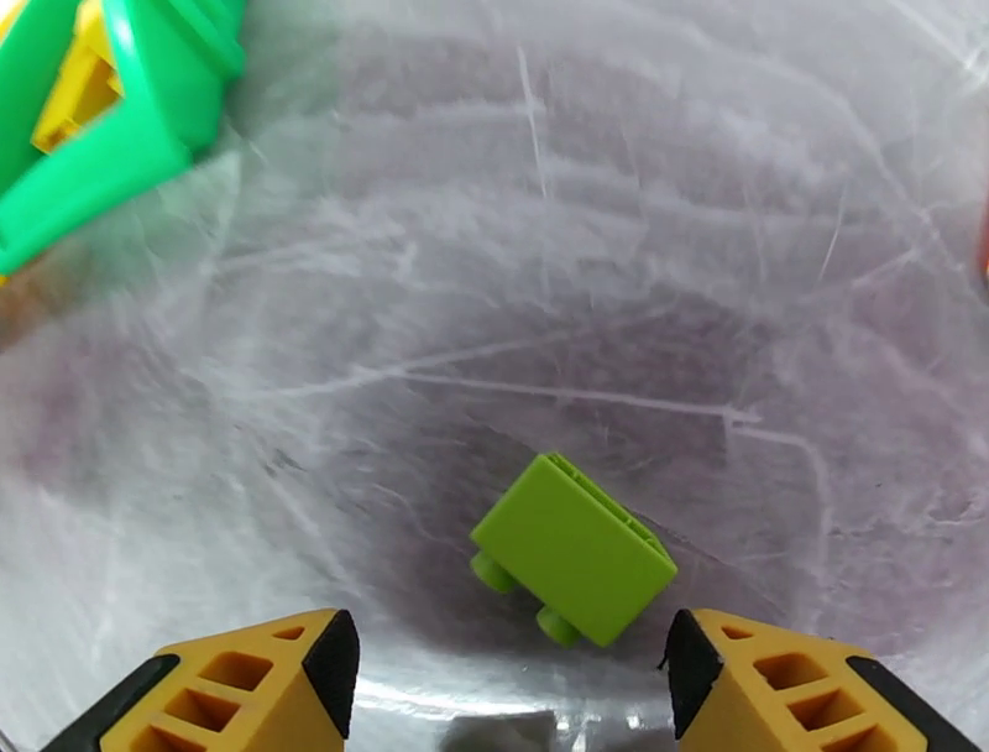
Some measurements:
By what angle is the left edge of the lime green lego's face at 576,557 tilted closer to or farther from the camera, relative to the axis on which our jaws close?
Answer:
Farther from the camera by 9°.
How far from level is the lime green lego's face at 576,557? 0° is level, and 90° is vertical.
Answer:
1°.
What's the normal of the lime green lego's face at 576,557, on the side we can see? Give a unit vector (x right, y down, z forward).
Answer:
x=-0.18, y=-0.11, z=-0.98
